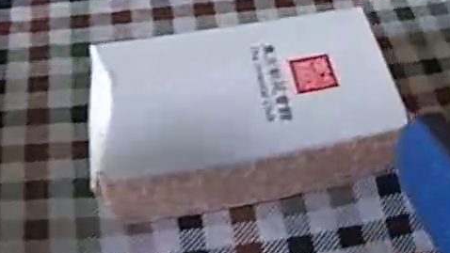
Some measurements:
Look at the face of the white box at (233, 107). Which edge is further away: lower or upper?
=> Upper.
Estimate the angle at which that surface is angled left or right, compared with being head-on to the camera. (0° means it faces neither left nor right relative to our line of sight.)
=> Right by 2°.
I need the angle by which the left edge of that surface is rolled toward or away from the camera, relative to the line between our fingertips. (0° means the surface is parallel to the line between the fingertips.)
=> Away by 5°.
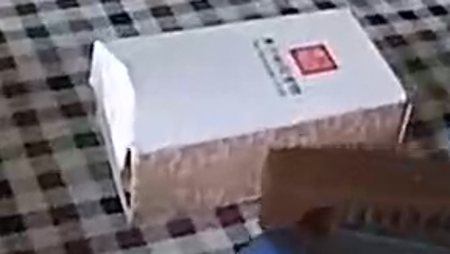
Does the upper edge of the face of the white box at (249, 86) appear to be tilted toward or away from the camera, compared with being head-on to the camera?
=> Away.
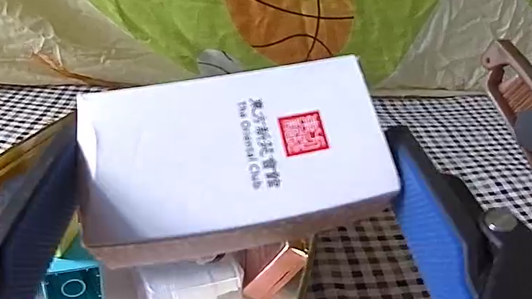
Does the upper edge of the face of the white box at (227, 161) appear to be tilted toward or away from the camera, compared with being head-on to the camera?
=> Away.
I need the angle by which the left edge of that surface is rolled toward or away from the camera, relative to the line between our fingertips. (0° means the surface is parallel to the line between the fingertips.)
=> Away by 2°.
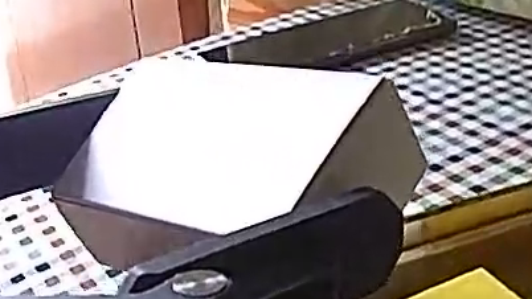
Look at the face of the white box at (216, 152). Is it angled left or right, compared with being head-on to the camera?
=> Left.
